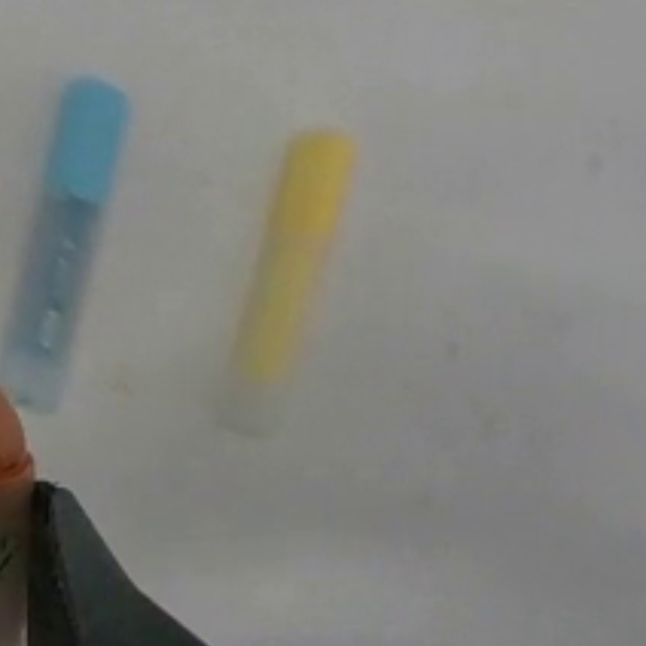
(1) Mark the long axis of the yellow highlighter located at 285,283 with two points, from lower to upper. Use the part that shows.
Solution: 242,432 and 329,130
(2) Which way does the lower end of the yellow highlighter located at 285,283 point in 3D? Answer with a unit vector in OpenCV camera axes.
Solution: x=-0.26, y=0.95, z=-0.19
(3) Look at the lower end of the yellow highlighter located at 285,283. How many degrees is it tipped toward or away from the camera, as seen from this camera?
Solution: 12° toward the camera
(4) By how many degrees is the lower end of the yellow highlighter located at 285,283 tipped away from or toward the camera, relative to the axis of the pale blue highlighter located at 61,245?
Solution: 1° toward the camera
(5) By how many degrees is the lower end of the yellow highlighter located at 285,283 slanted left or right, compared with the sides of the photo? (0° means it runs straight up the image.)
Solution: 16° left
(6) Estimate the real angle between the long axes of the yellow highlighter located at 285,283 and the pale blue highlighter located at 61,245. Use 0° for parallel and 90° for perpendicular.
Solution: 3°
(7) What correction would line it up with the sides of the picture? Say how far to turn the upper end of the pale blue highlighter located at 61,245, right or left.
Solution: turn it 14° left
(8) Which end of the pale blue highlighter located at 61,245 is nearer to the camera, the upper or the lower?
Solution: the lower end
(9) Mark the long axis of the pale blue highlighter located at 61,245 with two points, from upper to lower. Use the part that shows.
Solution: 103,79 and 20,407
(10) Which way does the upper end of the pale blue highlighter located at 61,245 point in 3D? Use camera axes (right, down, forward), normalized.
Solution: x=0.21, y=-0.96, z=0.17
